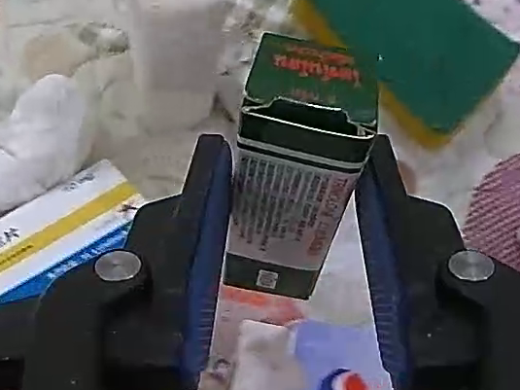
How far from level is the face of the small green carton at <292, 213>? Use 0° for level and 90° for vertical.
73 degrees
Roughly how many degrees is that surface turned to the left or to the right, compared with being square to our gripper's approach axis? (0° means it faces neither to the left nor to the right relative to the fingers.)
left by 8 degrees
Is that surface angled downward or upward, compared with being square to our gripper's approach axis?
down
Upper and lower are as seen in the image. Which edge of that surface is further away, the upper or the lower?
lower
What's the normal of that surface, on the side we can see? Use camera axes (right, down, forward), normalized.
[-0.17, 0.79, -0.59]
